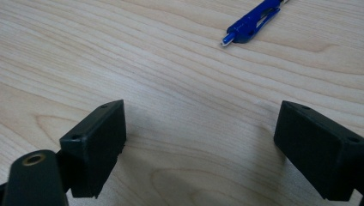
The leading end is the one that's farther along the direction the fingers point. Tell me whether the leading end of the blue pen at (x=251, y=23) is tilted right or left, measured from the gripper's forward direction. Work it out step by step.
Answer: Ends: right (x=287, y=0); left (x=221, y=43)
Axis, left to right (right, down, forward): x=0.78, y=-0.56, z=0.29
Fingers: x=-0.01, y=-0.31, z=0.95
Result: right
